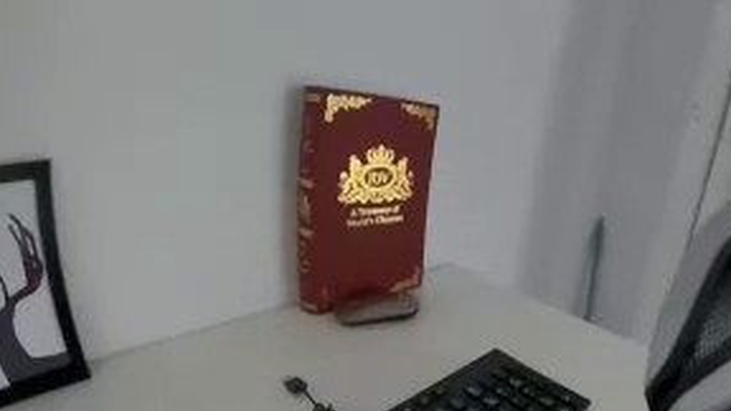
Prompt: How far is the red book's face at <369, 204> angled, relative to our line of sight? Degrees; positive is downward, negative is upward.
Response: 14

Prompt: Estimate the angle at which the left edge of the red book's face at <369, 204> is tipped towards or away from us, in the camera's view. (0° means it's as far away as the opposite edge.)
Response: 28° towards.

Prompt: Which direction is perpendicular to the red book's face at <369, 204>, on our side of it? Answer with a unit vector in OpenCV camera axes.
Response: x=0.45, y=0.21, z=-0.87

